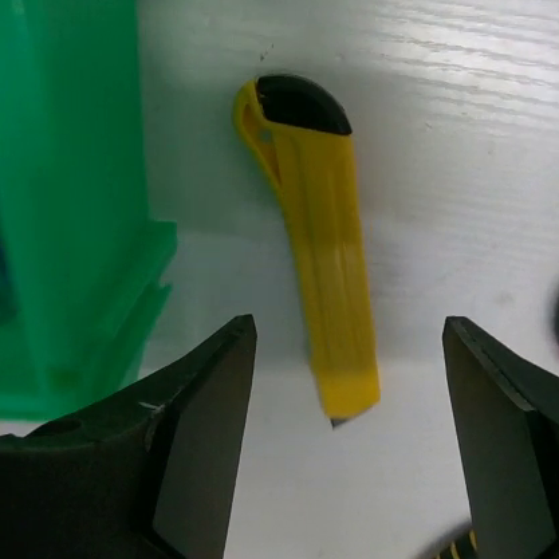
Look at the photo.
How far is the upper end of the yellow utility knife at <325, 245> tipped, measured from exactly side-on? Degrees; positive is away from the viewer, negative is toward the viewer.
-28
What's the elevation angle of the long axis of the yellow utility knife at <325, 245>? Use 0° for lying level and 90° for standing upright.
2 degrees.
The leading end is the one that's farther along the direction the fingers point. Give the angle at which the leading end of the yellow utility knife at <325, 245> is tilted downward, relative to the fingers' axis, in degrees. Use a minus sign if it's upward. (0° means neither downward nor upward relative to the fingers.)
-68
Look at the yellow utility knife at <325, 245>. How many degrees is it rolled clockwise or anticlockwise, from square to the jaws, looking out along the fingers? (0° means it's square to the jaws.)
8 degrees anticlockwise.
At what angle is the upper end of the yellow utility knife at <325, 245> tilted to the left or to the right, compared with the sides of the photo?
10 degrees to the left.
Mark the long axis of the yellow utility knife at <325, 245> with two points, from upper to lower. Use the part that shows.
<295, 70> and <356, 418>
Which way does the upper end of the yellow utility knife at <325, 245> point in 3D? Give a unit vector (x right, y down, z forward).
[-0.20, -0.86, -0.47]
